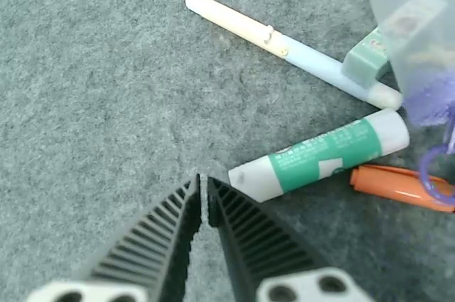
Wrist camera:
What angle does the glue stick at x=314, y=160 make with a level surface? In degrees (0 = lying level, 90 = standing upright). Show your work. Ends: right x=405, y=125; left x=233, y=191
Axis, left to right (right, down, forward): [0.92, -0.37, -0.11]
Up: [-0.23, -0.28, -0.93]
Result: 0 degrees
